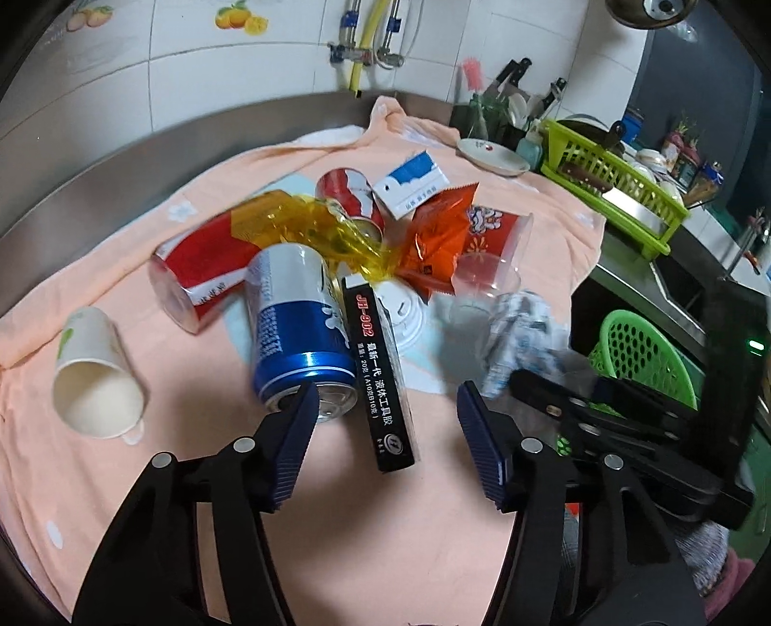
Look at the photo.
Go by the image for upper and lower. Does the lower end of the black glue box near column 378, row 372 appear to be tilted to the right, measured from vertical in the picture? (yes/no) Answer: yes
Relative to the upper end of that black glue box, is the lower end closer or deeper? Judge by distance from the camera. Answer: closer
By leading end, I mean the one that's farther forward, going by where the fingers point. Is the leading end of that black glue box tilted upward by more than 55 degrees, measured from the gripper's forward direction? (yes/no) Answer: no
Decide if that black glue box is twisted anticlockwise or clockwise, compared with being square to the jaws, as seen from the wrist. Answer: anticlockwise
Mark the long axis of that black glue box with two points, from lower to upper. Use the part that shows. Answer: column 404, row 468 and column 354, row 274
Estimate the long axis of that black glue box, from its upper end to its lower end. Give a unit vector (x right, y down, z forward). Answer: x=0.24, y=0.85, z=-0.46
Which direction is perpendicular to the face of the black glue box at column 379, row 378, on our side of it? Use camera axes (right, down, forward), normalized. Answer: x=0.01, y=-0.48, z=-0.88
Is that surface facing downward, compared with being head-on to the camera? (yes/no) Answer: no
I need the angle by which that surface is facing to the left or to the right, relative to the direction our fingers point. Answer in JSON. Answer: {"direction": "none", "degrees": 0}
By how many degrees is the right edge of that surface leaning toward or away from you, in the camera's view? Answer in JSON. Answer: {"direction": "none", "degrees": 0}
